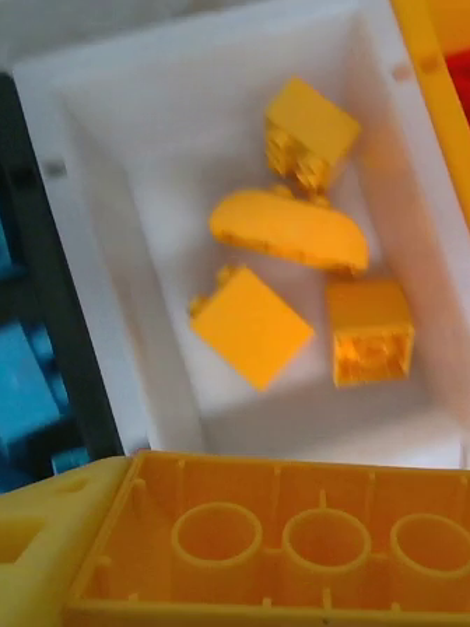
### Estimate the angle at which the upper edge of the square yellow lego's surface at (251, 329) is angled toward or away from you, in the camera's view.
1° away

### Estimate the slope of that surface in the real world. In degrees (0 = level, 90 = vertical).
2°

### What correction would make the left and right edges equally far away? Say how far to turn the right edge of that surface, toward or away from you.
turn it 1° away from me

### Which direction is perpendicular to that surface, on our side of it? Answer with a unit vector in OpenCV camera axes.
[-0.04, -0.04, -1.00]

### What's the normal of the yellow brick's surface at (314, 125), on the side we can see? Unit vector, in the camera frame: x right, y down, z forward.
[-0.09, -0.05, -0.99]

